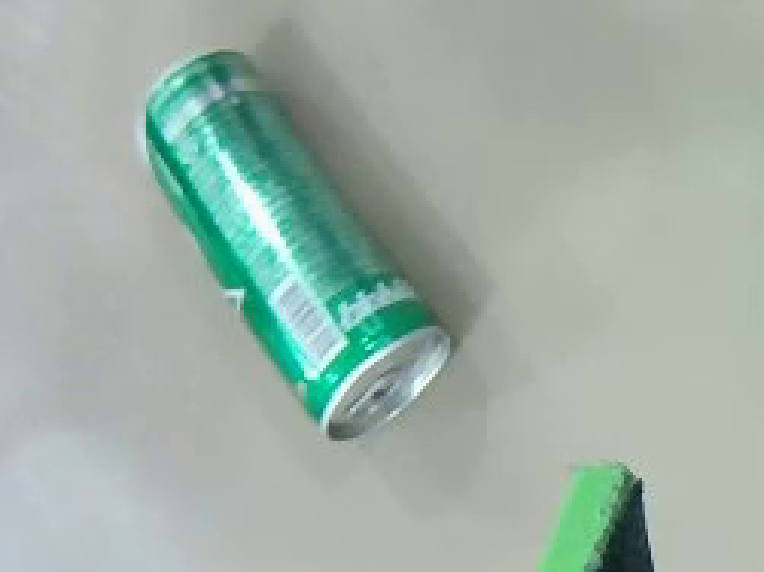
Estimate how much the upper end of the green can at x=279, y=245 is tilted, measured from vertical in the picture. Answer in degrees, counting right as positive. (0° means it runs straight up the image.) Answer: -34
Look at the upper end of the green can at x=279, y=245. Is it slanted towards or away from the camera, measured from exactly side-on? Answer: away from the camera
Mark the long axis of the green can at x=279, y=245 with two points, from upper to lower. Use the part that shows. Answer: x=170, y=72 and x=398, y=410
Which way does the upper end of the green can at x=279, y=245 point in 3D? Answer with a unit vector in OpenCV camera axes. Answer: [-0.57, -0.72, 0.39]
